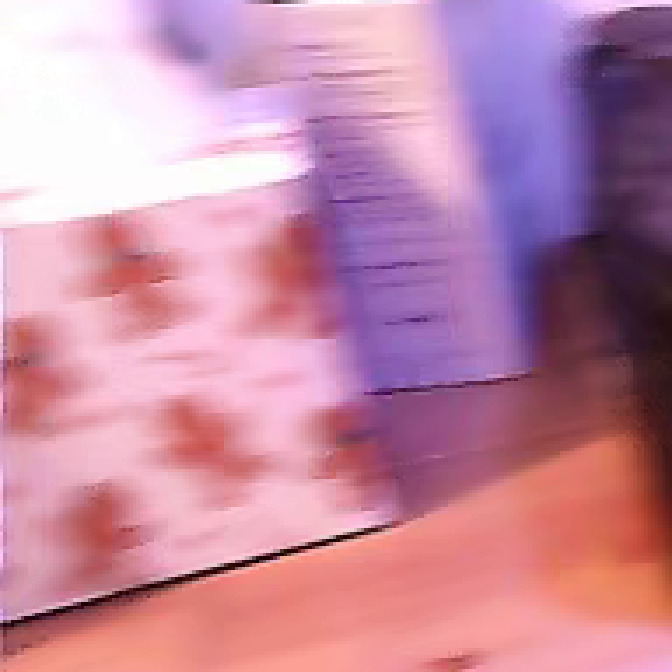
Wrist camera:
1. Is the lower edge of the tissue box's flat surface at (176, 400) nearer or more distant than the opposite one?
More distant.
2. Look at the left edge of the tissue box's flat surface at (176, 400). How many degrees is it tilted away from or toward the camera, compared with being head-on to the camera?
0°.
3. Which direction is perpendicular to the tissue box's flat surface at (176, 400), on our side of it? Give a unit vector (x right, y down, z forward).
[0.07, 0.41, -0.91]
